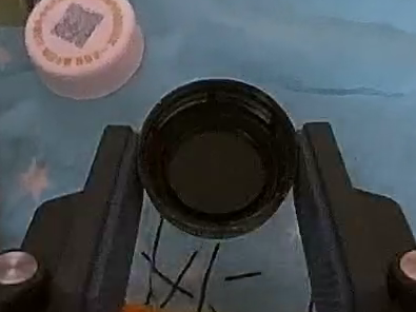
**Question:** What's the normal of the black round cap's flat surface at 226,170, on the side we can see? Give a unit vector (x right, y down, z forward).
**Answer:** x=-0.23, y=0.00, z=-0.97

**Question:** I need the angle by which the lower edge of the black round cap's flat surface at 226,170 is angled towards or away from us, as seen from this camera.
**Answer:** 1 degree away

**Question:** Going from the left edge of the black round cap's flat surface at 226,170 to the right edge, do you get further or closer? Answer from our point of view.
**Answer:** closer

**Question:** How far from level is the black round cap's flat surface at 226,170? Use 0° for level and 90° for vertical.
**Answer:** 23 degrees

